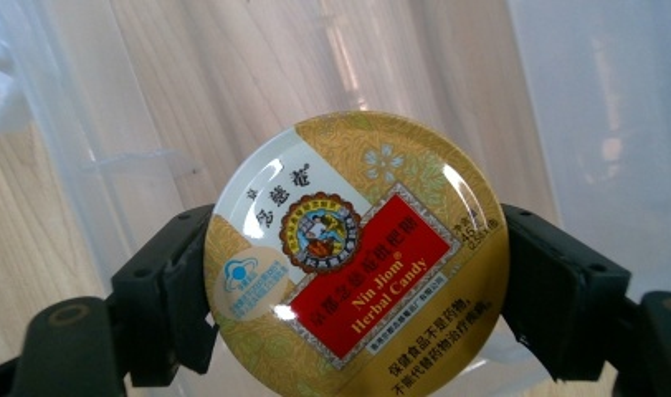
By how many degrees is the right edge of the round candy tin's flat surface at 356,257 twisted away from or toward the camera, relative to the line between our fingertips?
0 degrees.

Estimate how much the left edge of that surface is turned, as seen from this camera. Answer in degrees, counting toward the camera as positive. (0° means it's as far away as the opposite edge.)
6

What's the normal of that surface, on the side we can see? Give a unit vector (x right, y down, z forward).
[0.05, 0.05, -1.00]

